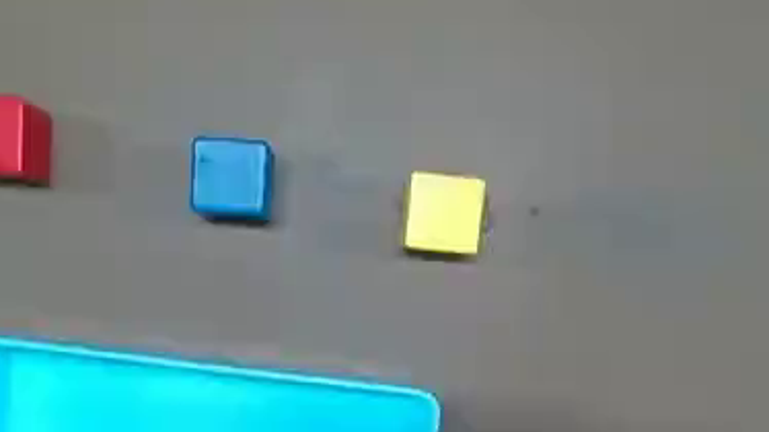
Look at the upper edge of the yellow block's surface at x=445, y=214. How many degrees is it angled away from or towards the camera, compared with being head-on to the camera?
4° away
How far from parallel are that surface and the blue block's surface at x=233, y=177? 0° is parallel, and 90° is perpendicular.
1°
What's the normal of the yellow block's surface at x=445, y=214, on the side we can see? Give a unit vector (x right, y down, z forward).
(0.01, -0.08, -1.00)
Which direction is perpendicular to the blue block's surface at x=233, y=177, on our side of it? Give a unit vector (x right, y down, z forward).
(0.01, -0.05, -1.00)
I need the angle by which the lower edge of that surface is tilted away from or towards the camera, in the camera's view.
6° towards
